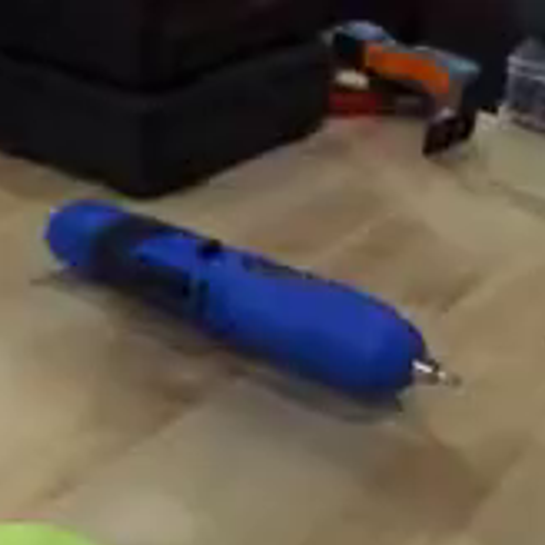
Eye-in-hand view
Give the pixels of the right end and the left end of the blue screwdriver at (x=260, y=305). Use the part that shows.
(x=454, y=385) and (x=50, y=218)
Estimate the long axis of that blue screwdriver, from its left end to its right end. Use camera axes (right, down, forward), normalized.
(0.81, 0.30, -0.51)
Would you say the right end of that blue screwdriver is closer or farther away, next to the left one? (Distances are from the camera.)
Closer.
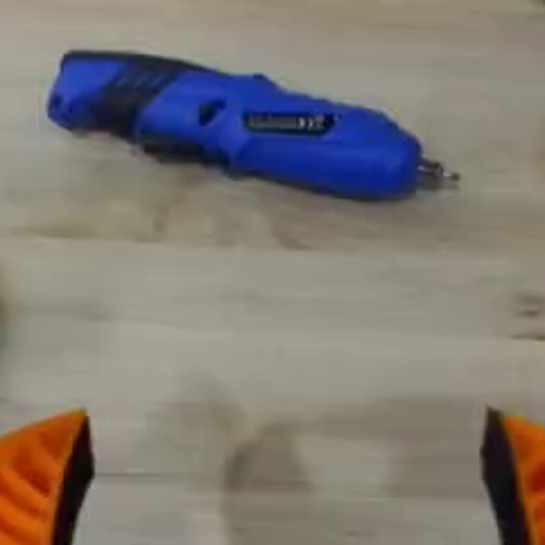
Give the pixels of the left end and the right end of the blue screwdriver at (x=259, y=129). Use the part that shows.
(x=52, y=76) and (x=457, y=180)
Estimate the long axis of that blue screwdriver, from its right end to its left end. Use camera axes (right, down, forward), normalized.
(-0.96, -0.25, 0.10)
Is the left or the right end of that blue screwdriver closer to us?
The right end.
